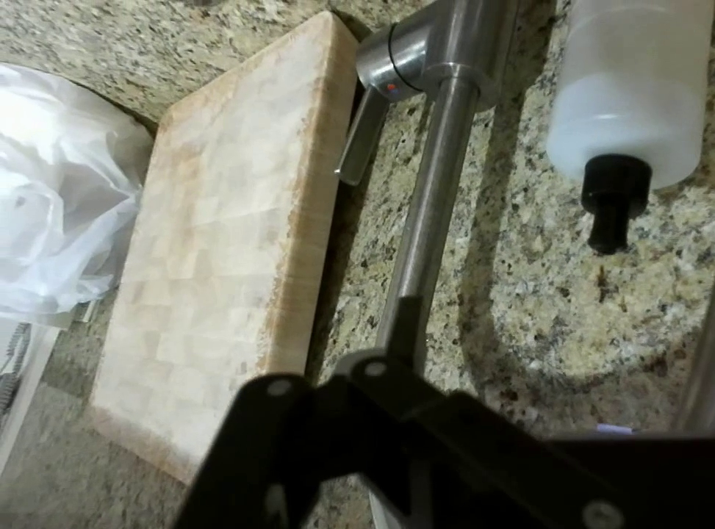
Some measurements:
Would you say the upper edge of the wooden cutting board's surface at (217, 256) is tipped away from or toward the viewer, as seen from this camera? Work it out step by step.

Normal (right, down, forward): (-0.79, -0.23, -0.57)
Result: away from the viewer

